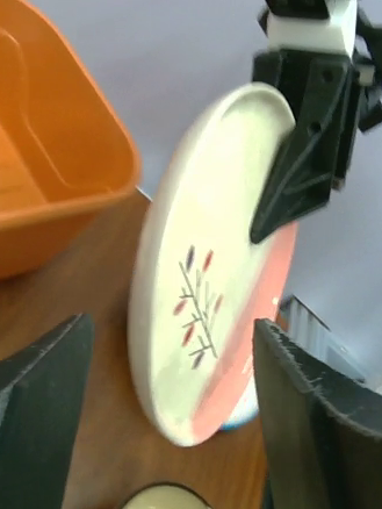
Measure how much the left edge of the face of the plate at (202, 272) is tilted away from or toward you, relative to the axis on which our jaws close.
61 degrees toward me.
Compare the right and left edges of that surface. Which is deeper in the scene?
The right edge.
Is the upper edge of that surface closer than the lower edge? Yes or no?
Yes.
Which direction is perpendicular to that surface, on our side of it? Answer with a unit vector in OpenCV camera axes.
[0.87, 0.20, -0.44]
